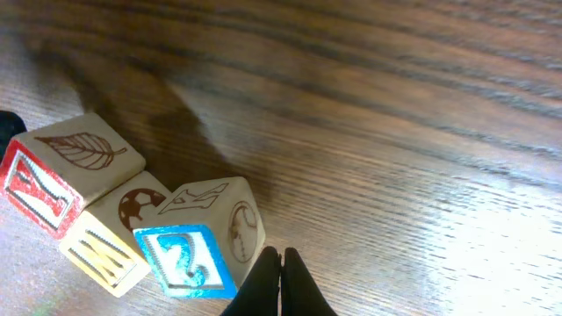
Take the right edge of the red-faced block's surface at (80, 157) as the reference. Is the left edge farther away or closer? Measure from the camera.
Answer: Closer.
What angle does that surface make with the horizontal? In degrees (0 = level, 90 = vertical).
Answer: 88°.
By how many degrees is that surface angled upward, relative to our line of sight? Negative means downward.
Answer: 40
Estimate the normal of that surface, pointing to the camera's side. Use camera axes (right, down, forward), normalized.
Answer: (0.61, -0.63, -0.48)
